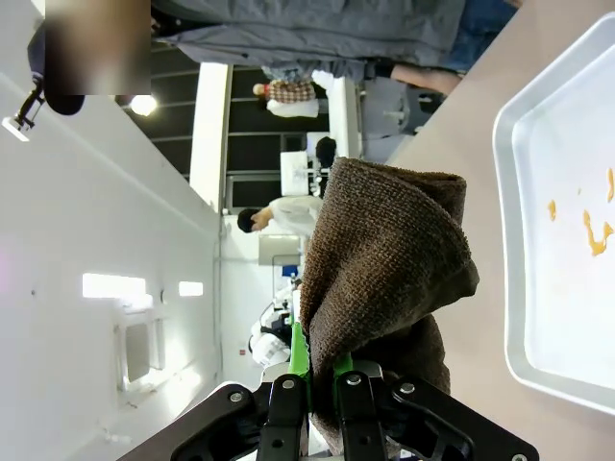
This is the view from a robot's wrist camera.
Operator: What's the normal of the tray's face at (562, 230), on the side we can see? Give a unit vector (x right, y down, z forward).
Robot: (-1.00, 0.00, -0.06)
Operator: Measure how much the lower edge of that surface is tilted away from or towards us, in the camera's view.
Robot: 0°
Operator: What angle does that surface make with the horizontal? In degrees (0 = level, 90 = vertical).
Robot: 1°
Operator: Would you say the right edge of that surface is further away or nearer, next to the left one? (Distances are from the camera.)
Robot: nearer
